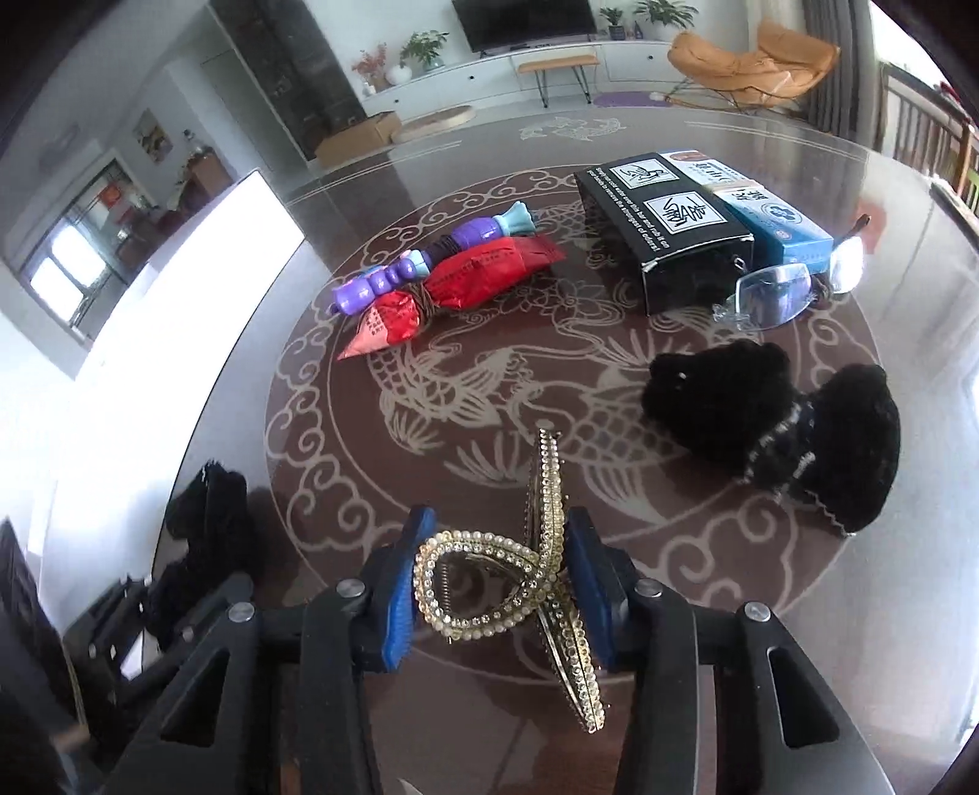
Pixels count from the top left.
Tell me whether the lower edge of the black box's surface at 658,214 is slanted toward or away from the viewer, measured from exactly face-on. toward the viewer
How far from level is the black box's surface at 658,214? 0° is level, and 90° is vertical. 6 degrees
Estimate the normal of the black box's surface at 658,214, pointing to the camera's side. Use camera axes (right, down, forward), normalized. (-0.39, -0.48, -0.78)
